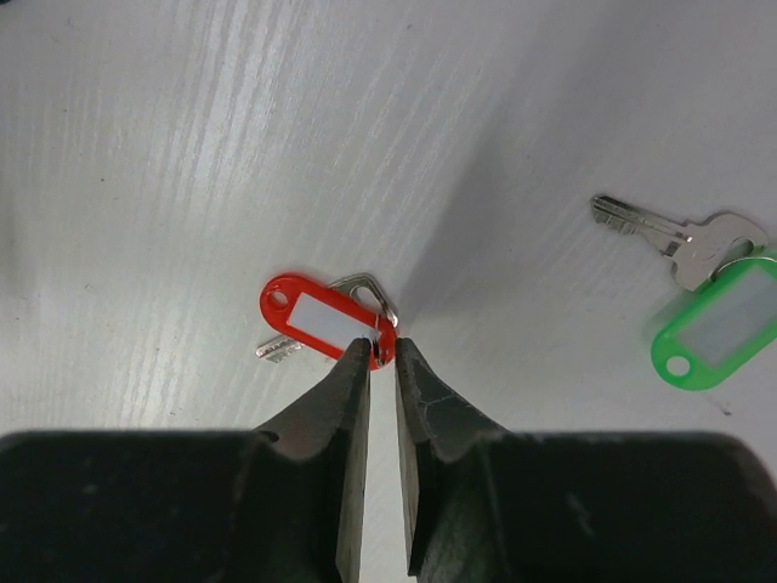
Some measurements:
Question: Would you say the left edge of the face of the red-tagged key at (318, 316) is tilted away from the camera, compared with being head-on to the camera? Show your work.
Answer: Normal (right, down, forward): [-0.07, 0.43, -0.90]
Result: Yes

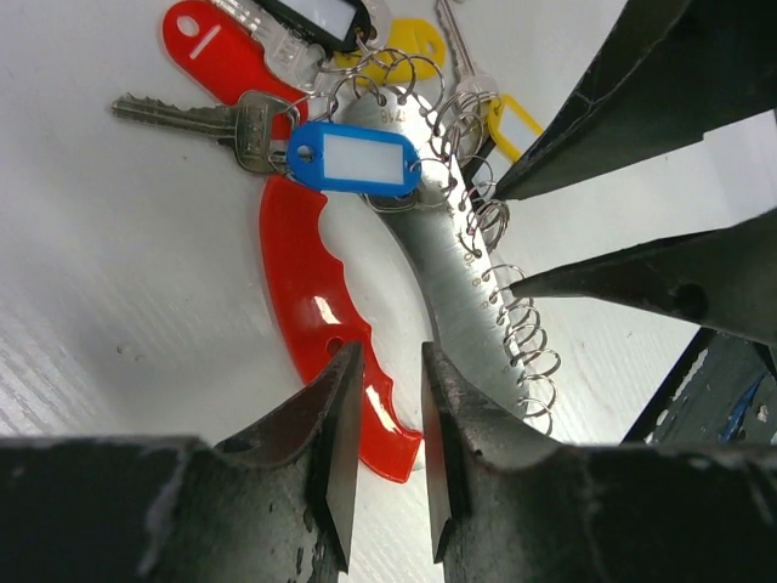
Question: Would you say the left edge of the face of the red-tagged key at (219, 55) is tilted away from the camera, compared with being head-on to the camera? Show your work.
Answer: Normal (right, down, forward): [0.48, 0.01, -0.88]
Result: No

